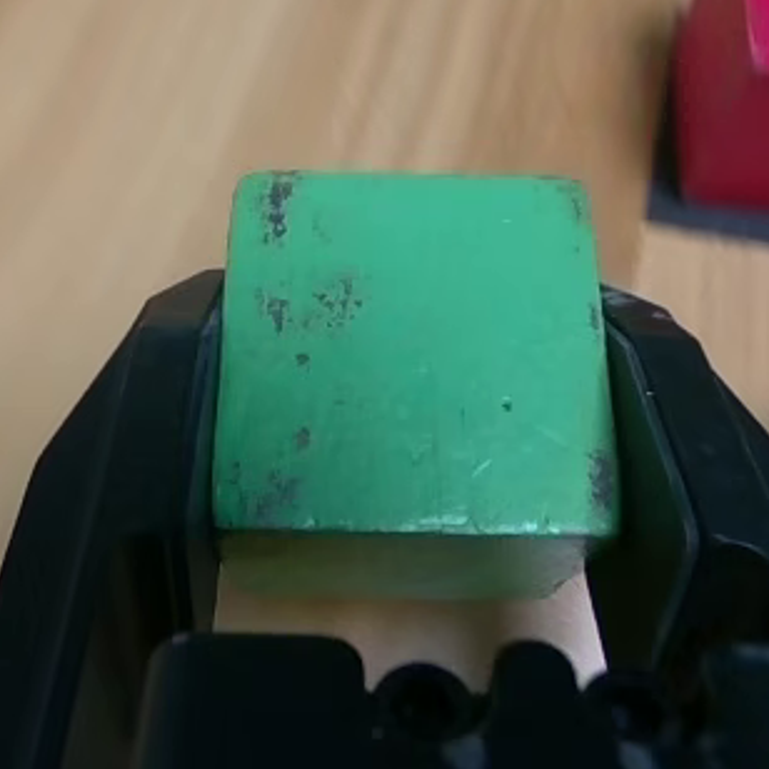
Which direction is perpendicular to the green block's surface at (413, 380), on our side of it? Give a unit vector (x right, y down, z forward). [0.06, -0.35, -0.93]
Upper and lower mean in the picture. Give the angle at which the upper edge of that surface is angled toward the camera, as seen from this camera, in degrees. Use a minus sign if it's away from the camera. -21
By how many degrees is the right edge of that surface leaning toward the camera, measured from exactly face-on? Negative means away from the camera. -5
